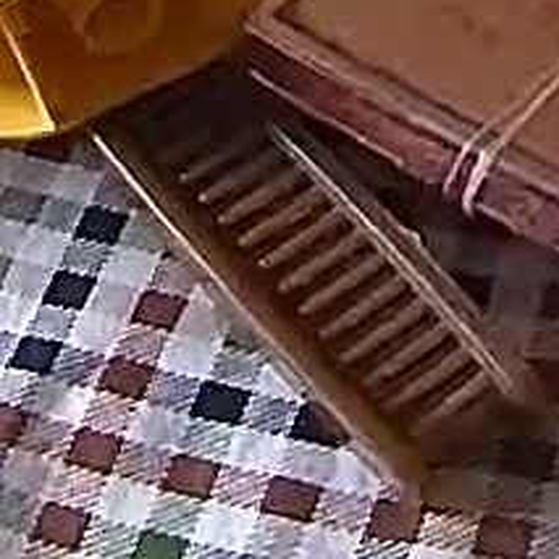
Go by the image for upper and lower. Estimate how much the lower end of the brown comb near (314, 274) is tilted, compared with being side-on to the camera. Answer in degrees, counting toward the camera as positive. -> 28
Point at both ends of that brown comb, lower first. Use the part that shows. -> (488, 453) and (149, 85)
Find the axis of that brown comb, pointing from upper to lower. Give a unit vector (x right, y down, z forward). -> x=0.56, y=0.69, z=-0.46
